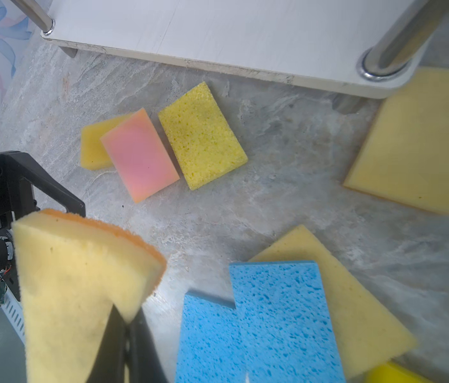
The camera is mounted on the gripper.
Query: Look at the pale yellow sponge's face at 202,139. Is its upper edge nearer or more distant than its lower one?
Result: More distant.
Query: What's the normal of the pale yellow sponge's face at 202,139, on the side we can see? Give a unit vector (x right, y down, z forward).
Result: [-0.06, -0.15, -0.99]
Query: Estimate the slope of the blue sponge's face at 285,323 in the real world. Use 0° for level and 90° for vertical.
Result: 7 degrees.
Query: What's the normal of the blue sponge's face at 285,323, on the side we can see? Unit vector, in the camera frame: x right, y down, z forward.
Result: [-0.16, -0.08, -0.98]
